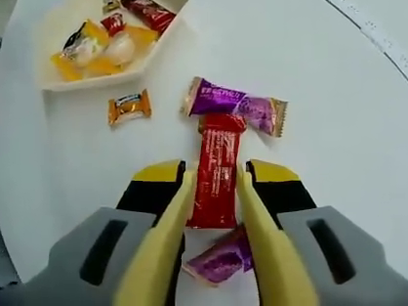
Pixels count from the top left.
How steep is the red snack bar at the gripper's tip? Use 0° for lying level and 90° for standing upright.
1 degree.

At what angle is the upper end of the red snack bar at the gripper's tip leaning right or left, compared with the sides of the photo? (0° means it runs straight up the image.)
Right by 4 degrees.

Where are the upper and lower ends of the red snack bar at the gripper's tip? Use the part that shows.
column 221, row 114 and column 212, row 229

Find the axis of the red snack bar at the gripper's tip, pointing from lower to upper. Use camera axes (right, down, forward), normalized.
x=0.10, y=-0.97, z=0.21

